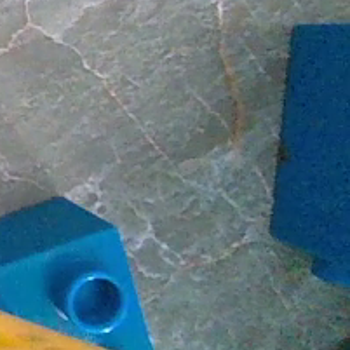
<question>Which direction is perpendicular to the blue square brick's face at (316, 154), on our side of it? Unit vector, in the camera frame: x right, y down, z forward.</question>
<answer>x=-0.85, y=0.01, z=-0.53</answer>
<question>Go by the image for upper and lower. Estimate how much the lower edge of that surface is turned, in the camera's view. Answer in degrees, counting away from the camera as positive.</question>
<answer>0</answer>
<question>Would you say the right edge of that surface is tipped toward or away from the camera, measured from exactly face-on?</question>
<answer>toward</answer>
